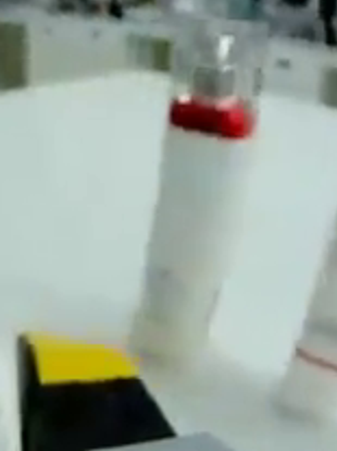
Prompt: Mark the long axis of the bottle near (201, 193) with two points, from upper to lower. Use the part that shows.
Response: (218, 19) and (159, 363)

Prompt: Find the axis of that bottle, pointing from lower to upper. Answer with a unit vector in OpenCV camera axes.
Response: [0.15, -0.91, -0.39]

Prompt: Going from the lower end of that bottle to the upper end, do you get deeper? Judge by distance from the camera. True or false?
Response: false

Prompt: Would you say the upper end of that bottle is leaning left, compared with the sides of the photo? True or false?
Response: false

